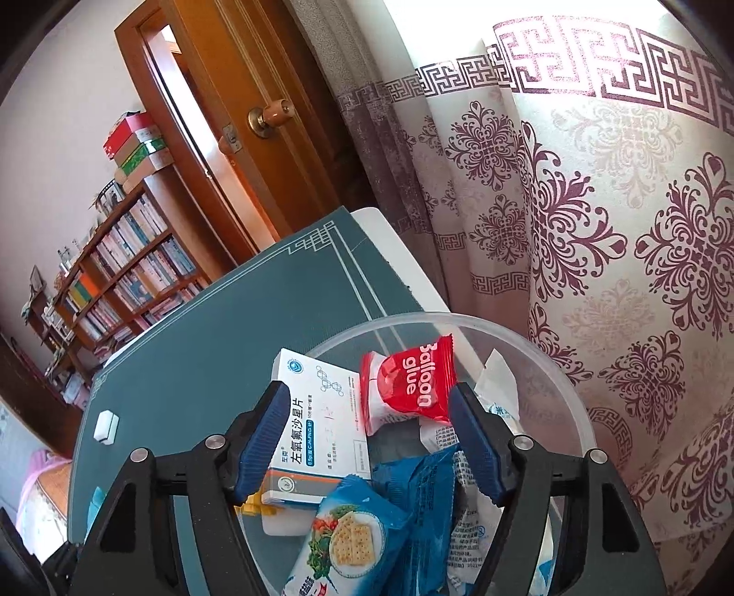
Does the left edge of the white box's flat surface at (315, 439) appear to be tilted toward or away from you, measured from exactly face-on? Toward me
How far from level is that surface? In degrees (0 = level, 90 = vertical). 56 degrees
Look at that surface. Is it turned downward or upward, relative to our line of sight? Upward
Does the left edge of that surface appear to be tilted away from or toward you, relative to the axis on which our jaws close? Toward me
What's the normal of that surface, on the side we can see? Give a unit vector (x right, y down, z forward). [0.58, -0.67, -0.47]
